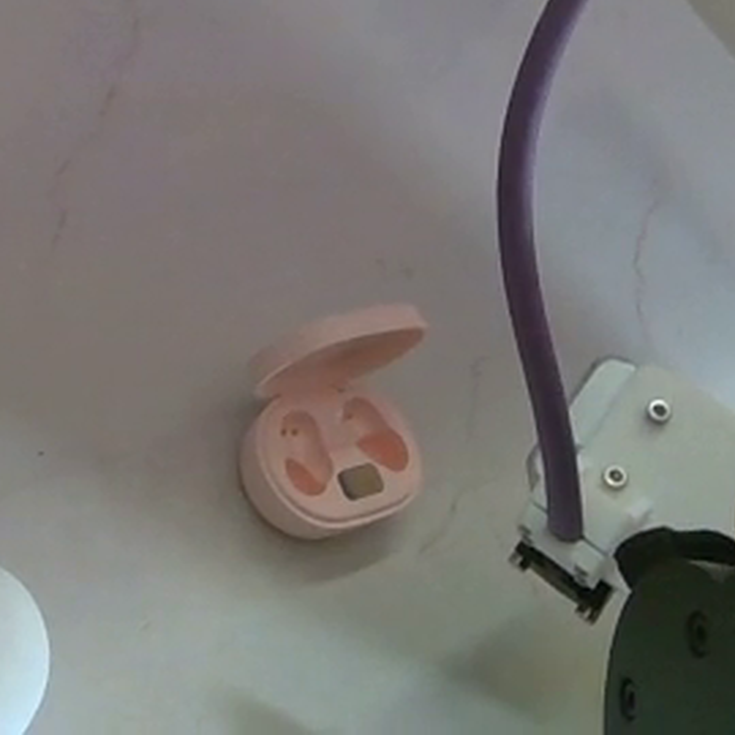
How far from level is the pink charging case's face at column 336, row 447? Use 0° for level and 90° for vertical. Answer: 3°
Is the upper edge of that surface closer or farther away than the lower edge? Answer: farther away
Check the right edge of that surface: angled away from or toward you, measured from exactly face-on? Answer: away
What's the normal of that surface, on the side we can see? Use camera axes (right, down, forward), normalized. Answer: x=0.56, y=-0.43, z=-0.71
